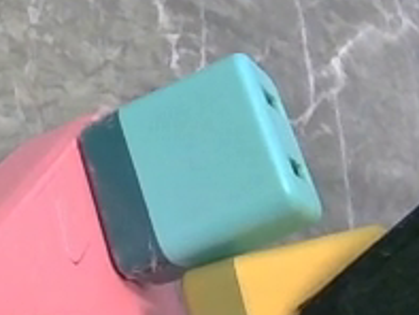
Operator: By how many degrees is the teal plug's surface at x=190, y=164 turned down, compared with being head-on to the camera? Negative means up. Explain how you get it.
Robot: Normal (right, down, forward): (-0.18, -0.28, -0.94)
Result: -16
